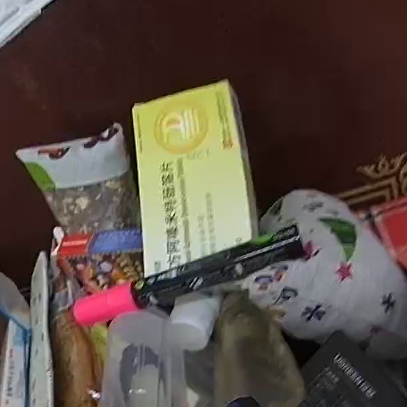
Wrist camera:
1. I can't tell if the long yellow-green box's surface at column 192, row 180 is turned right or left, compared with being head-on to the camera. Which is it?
Left
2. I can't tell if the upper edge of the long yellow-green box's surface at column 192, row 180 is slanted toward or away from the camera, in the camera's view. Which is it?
Away
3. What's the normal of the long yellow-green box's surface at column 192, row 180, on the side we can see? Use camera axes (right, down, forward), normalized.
[-0.27, -0.33, -0.91]
